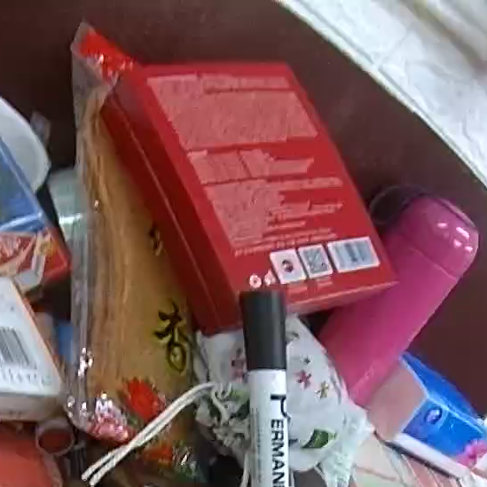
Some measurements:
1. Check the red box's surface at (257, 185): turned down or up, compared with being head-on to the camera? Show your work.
Normal (right, down, forward): [0.48, -0.38, -0.79]
Result: Up.
